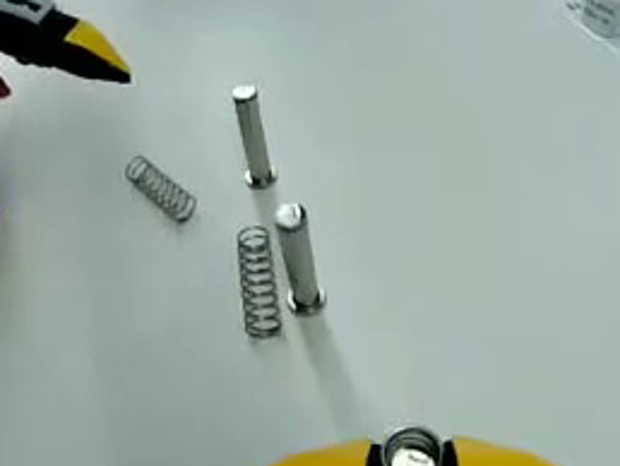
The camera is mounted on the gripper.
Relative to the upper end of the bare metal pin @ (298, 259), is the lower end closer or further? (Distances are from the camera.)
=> Further
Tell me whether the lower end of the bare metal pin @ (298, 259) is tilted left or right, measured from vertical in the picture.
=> Right
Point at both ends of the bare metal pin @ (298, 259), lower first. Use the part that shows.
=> (309, 314) and (288, 204)
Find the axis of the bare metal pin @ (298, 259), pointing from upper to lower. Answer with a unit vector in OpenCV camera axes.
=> [0.09, 0.64, 0.77]
